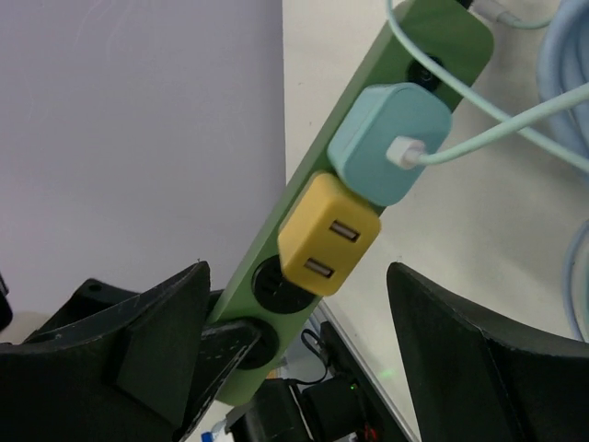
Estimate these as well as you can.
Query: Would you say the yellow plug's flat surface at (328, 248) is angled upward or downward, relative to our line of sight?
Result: down
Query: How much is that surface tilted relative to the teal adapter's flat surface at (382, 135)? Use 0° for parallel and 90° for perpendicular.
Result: 7 degrees
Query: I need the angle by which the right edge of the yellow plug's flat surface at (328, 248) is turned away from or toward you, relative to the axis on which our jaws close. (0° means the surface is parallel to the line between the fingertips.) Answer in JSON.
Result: {"direction": "toward", "degrees": 1}
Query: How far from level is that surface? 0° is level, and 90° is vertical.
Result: 65 degrees
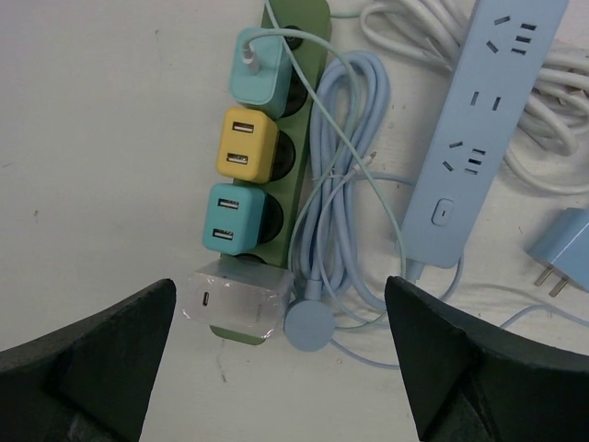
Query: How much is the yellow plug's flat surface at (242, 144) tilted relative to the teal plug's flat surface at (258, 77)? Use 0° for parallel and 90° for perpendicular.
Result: 2 degrees
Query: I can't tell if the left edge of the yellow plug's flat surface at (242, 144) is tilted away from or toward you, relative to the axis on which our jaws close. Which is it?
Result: away
